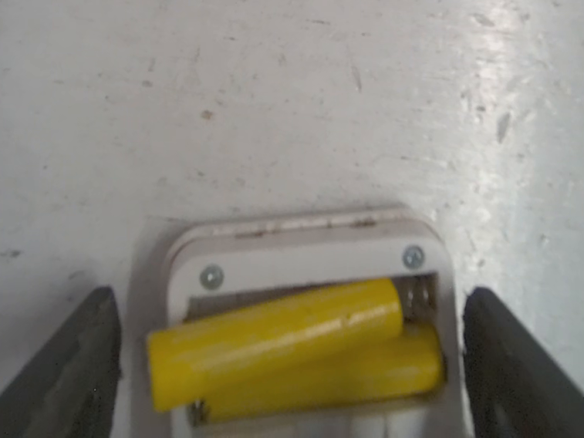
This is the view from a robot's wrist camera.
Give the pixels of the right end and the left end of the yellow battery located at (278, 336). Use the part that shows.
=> (400, 300) and (149, 374)
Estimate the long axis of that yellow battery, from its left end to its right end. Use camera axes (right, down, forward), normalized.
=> x=0.96, y=-0.22, z=0.14
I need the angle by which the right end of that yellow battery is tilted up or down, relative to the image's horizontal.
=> 16° up
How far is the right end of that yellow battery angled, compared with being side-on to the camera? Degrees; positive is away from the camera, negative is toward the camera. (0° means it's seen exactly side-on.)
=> 5
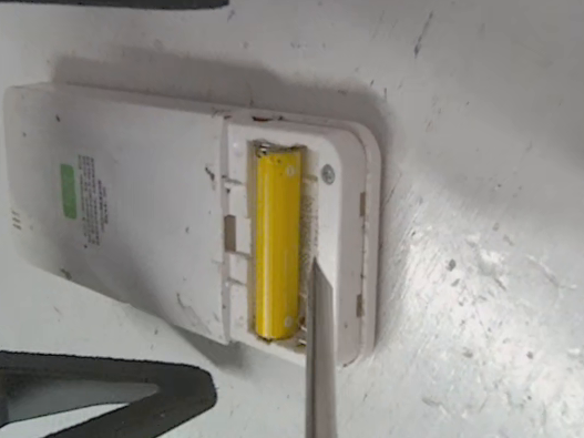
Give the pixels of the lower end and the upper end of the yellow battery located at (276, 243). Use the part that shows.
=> (276, 340) and (276, 147)
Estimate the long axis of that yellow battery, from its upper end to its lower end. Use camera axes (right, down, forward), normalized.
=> x=-0.01, y=0.97, z=0.24
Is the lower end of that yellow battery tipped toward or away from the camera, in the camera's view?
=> away
